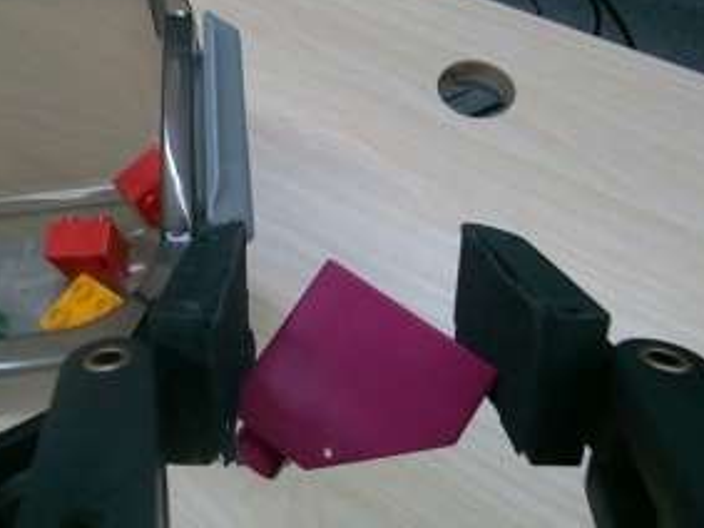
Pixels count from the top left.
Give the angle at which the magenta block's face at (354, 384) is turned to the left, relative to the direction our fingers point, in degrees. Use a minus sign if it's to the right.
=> 8
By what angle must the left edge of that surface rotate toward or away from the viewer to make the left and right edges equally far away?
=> Turn it 1° toward the viewer
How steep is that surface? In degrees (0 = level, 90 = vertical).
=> 11°
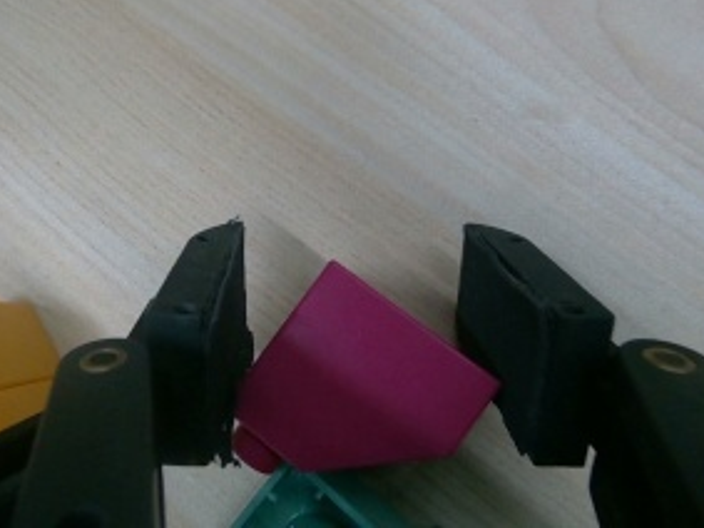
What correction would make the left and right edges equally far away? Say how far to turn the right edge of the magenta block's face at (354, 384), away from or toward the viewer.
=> 0°
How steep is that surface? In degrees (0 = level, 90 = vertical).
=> 4°
